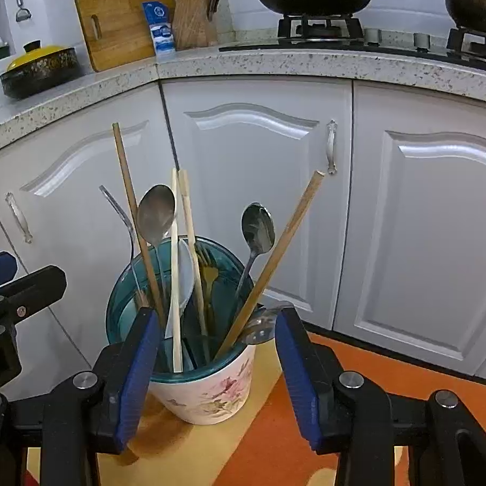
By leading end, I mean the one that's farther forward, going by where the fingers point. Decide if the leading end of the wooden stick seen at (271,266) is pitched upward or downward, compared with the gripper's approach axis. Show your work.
Ends: lower (218,359); upper (319,171)
Axis, upper to lower (right, down, forward): [-0.36, 0.79, 0.50]
Fingers: [-0.09, -0.28, 0.95]
Result: Downward
